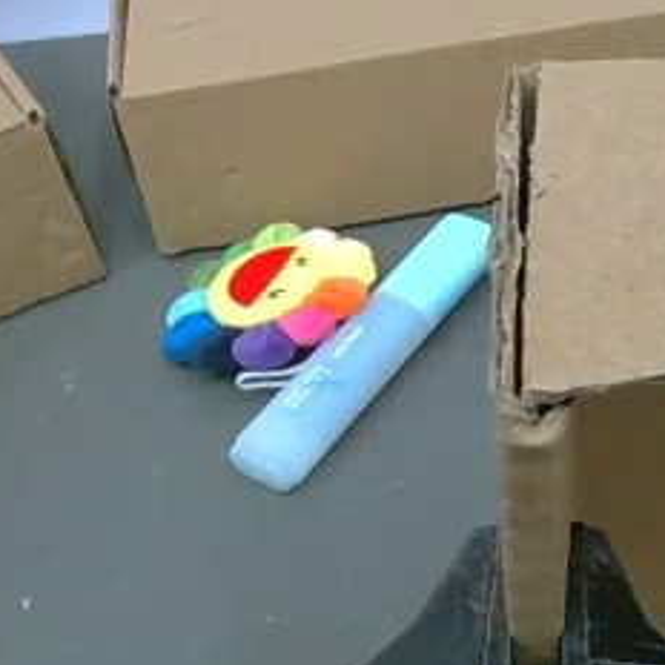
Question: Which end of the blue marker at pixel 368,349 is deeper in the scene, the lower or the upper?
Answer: upper

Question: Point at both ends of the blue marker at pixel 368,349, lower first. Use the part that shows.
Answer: 251,480 and 484,220

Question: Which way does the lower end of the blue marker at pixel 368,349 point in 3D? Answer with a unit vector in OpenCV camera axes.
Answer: (-0.59, 0.64, -0.49)

